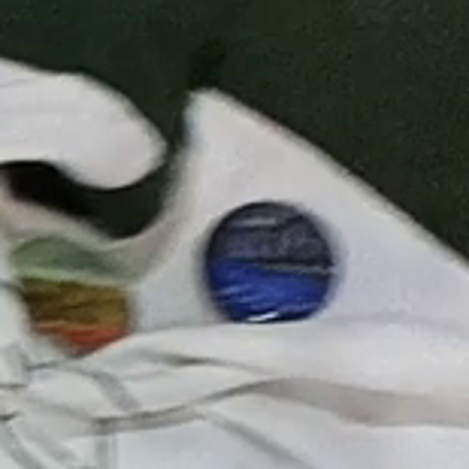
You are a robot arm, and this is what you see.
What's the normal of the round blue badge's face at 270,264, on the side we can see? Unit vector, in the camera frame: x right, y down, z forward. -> [-0.06, -0.56, -0.83]
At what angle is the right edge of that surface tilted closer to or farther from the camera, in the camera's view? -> closer by 2°
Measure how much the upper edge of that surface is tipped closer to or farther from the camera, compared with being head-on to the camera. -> farther by 32°
